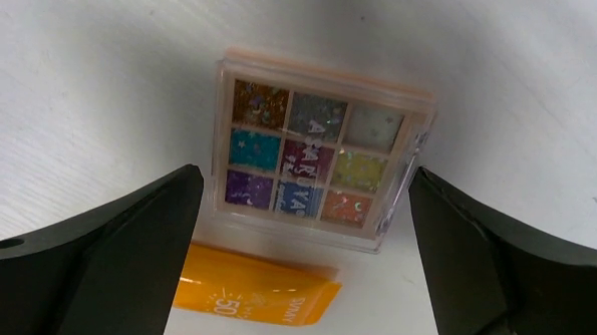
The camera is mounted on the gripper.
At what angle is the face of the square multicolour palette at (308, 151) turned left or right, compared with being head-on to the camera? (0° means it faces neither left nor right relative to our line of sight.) 8° left
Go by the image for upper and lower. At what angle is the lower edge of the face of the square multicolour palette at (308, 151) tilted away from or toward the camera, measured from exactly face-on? 37° away
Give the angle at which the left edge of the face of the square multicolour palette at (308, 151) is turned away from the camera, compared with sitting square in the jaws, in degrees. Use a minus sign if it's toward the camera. 4
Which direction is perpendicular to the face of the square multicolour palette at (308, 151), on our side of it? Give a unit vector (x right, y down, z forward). (-0.12, 0.63, -0.76)
